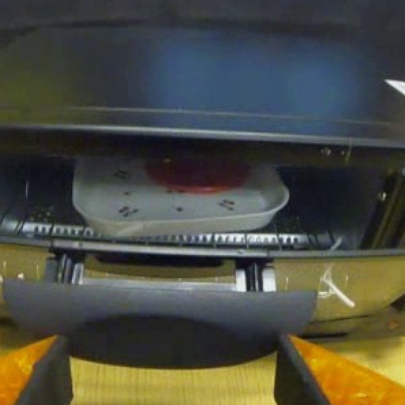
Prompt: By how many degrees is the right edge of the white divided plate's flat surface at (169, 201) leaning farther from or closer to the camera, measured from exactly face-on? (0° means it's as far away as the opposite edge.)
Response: Farther by 1 degree.

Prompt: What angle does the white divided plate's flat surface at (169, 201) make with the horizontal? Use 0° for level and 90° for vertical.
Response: 4 degrees.

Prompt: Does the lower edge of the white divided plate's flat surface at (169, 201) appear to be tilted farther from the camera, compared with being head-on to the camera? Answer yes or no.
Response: No.

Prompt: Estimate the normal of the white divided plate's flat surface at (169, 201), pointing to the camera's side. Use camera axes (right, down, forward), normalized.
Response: [0.06, -0.74, -0.67]

